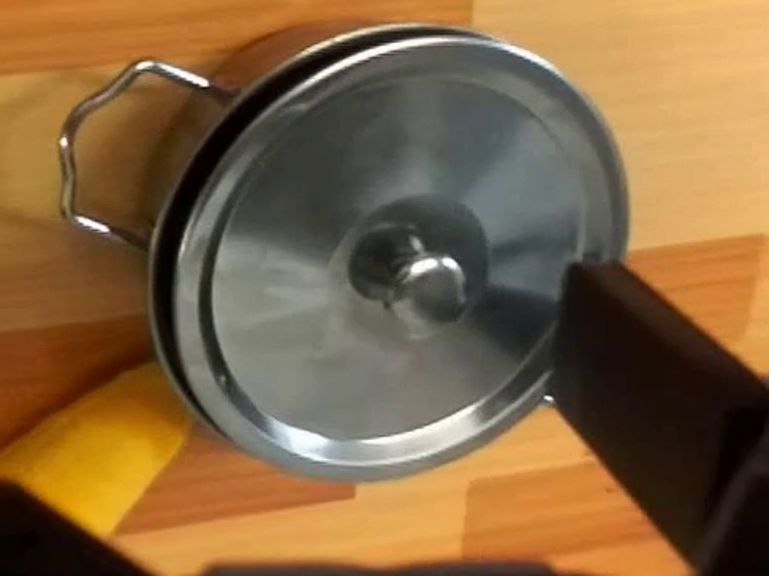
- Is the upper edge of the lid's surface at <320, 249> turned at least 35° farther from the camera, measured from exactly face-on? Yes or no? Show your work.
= Normal (right, down, forward): (0.39, 0.40, -0.83)
Result: No
